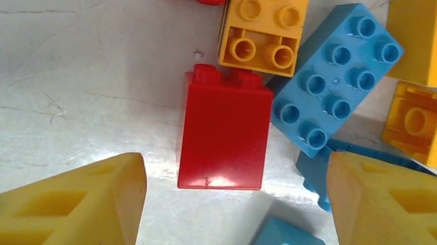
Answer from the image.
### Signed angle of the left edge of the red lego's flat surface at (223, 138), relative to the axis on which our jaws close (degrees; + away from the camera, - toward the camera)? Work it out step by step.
Normal (right, down, forward): x=0.13, y=0.31, z=-0.94
Line between the fingertips: x=1.00, y=0.00, z=-0.05
Result: -10

